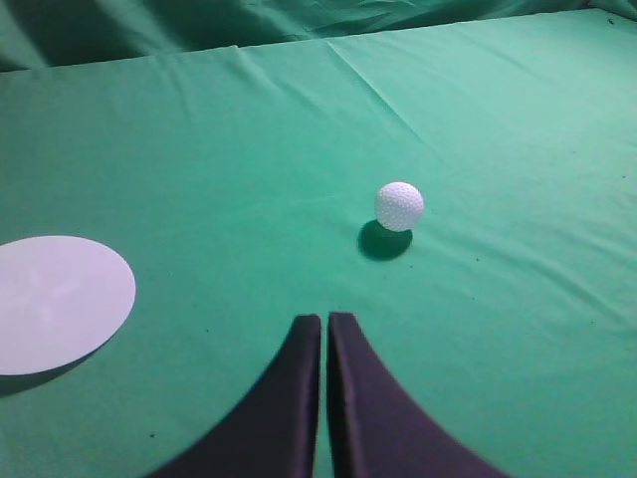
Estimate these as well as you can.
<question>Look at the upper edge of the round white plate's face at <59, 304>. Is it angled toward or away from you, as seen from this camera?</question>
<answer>away from me</answer>
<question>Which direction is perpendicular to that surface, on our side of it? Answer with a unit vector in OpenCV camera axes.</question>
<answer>(0.14, -0.72, -0.68)</answer>
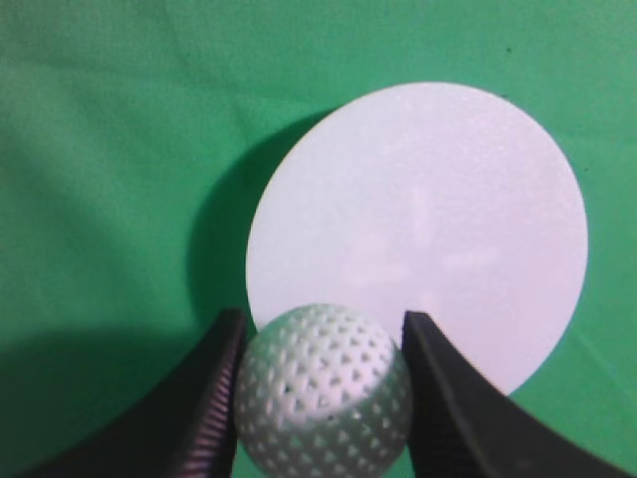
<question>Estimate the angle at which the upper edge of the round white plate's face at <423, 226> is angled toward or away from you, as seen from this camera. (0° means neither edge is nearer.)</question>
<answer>toward me by 11 deg</answer>
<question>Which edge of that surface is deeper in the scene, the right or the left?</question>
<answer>the right edge</answer>
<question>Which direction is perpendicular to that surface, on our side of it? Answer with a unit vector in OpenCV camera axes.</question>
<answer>(0.10, 0.21, -0.97)</answer>
